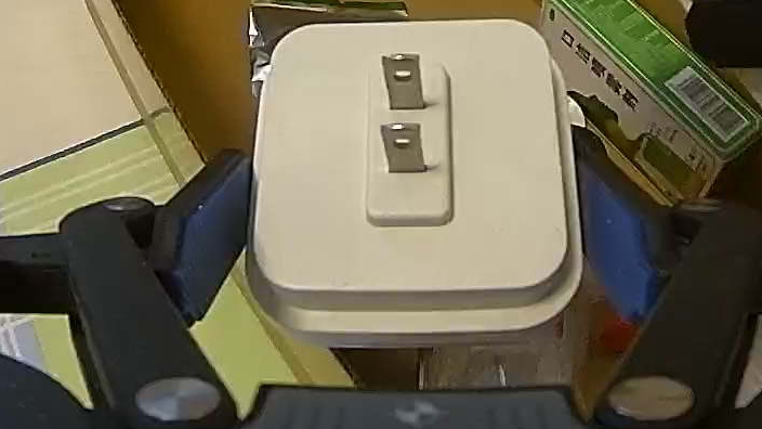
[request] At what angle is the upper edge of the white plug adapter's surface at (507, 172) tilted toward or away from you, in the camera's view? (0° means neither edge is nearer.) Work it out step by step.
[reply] Normal (right, down, forward): x=-0.07, y=-0.36, z=-0.93
Result: away by 24 degrees
